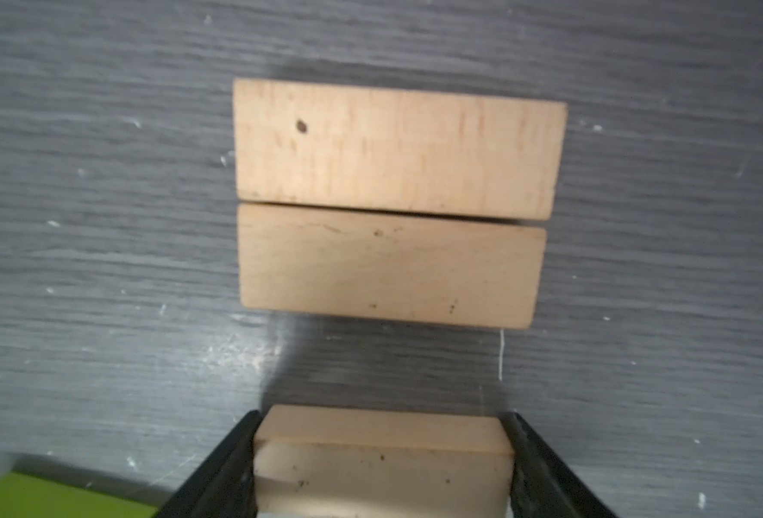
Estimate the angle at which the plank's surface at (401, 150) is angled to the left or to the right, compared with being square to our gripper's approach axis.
Left by 1°.
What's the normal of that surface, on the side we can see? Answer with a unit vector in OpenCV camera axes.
x=-0.05, y=0.18, z=-0.98
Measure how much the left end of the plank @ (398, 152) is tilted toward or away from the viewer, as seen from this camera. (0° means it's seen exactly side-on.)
0°.
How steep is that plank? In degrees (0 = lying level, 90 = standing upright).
0°.
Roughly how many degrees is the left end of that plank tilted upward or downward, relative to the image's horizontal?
Up by 4°.
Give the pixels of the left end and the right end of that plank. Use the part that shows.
(231, 140) and (561, 163)
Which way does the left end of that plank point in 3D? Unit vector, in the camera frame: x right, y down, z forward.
x=-1.00, y=-0.06, z=0.04
